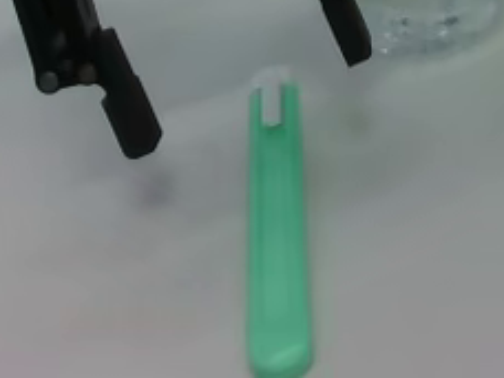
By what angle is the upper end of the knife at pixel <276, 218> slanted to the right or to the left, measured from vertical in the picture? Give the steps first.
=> Ends: upper <272, 69>; lower <280, 377>
Result: Left by 2 degrees.
